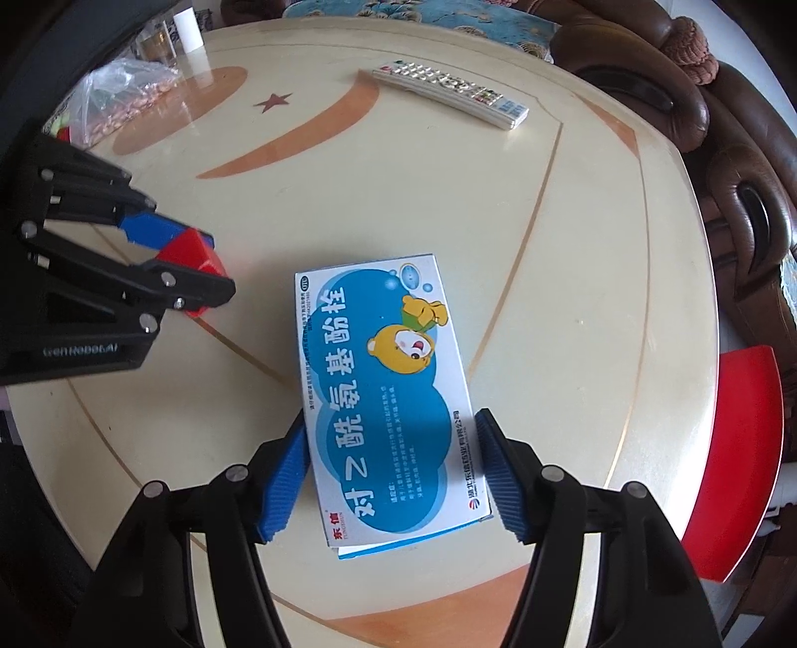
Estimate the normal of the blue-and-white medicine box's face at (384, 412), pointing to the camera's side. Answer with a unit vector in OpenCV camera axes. x=0.07, y=-0.39, z=-0.92
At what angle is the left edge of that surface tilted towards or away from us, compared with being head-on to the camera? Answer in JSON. {"direction": "towards", "degrees": 1}
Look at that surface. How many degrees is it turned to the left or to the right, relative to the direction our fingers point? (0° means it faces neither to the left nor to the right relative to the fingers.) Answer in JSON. {"direction": "right", "degrees": 4}
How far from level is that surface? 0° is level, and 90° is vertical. 3 degrees
